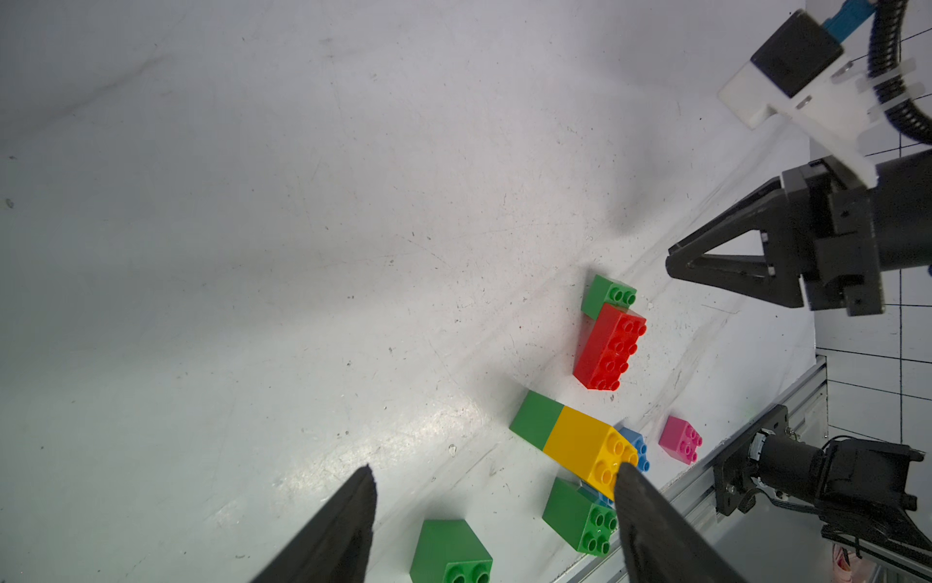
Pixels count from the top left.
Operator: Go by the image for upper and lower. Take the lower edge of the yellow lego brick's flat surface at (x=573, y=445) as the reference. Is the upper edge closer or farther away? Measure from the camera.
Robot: Farther away.
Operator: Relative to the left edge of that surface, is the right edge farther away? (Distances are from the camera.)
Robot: No.
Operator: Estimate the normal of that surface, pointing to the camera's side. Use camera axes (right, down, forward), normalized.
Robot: (-0.70, -0.61, -0.38)
